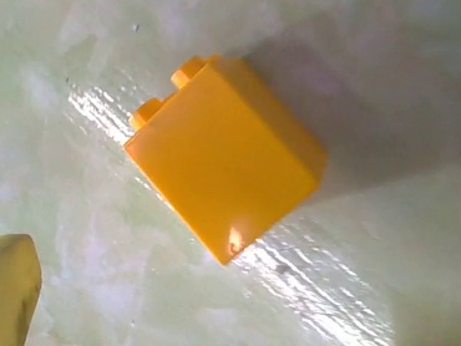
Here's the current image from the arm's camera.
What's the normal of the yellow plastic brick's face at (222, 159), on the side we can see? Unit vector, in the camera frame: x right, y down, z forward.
x=-0.21, y=0.25, z=-0.95

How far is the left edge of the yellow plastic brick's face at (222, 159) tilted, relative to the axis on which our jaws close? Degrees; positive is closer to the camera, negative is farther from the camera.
-10

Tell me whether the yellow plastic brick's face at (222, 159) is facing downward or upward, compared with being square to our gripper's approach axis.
upward

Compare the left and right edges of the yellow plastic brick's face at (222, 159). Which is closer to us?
the right edge

